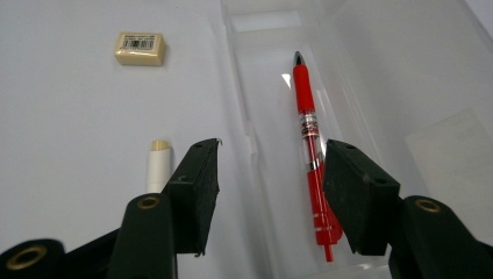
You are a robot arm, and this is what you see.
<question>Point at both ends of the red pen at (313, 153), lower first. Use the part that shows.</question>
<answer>(330, 262) and (296, 51)</answer>
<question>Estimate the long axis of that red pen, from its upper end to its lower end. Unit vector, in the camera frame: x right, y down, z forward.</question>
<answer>[0.05, 0.92, -0.38]</answer>
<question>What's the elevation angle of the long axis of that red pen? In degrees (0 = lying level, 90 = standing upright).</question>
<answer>0 degrees</answer>
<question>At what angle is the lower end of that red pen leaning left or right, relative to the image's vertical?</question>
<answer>9 degrees right</answer>
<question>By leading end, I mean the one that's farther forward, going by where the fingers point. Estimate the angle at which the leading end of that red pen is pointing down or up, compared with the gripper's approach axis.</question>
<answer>50 degrees up</answer>
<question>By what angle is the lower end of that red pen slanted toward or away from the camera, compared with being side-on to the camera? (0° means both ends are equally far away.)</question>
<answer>21 degrees toward the camera</answer>
